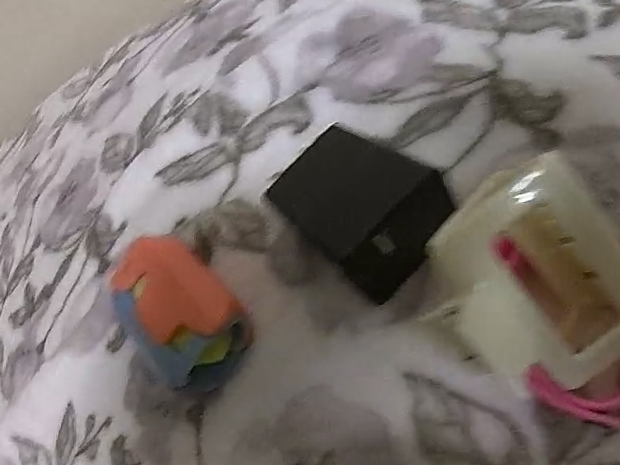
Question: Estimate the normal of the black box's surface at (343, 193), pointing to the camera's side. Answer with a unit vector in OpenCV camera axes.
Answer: x=-0.51, y=-0.54, z=-0.67

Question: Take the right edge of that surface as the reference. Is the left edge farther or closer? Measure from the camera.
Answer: farther

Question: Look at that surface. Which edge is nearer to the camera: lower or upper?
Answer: lower

